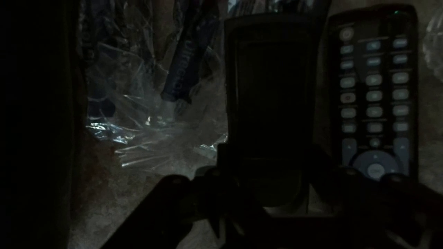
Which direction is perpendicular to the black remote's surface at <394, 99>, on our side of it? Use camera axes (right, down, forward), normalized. (-0.31, 0.07, -0.95)
